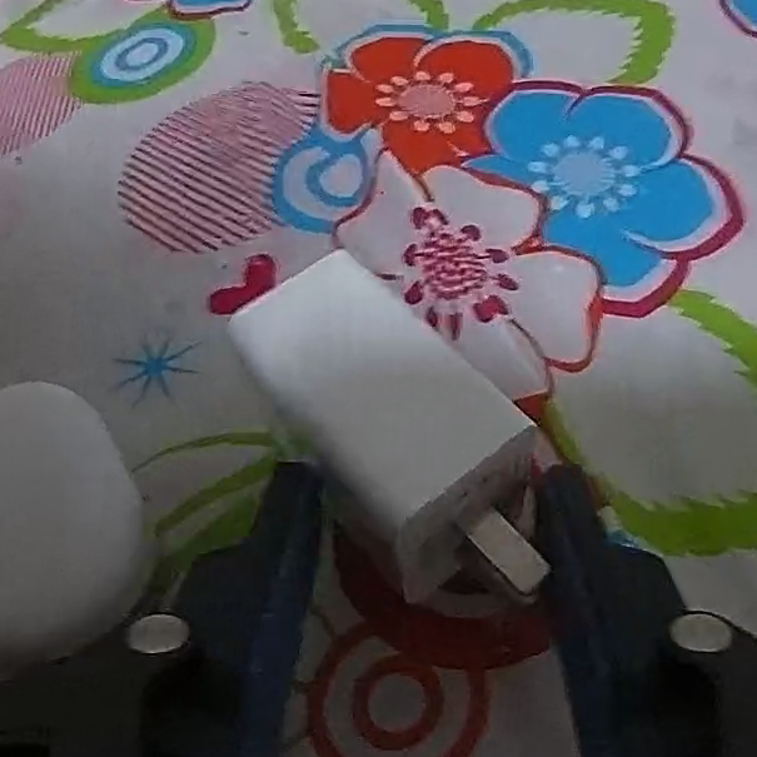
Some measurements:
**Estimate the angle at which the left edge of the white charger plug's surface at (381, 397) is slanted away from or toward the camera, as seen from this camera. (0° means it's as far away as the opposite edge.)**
Away by 7°

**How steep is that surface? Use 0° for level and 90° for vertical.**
2°

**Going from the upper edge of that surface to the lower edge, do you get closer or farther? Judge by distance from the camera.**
Closer

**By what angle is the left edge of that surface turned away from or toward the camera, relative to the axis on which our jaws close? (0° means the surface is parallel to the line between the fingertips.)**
Away by 3°

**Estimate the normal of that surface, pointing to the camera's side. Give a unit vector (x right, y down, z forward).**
(-0.11, -0.49, -0.86)

